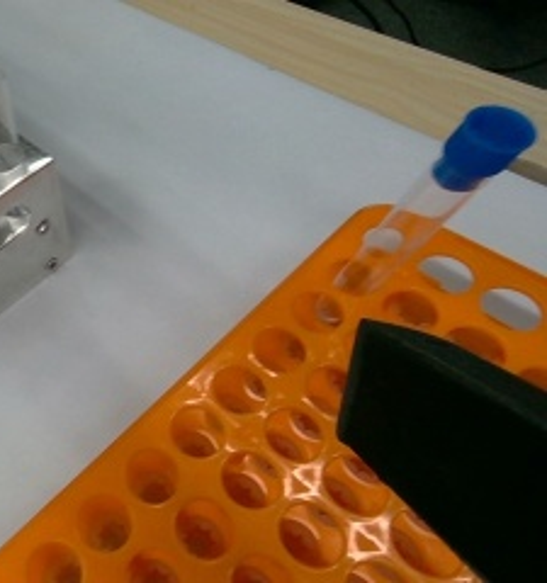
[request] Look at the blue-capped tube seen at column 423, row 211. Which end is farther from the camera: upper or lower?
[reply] lower
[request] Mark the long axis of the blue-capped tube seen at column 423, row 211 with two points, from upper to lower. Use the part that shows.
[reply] column 518, row 112 and column 347, row 292
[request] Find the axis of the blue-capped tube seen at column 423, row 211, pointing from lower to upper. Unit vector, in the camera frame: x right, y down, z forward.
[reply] [0.24, -0.42, -0.87]
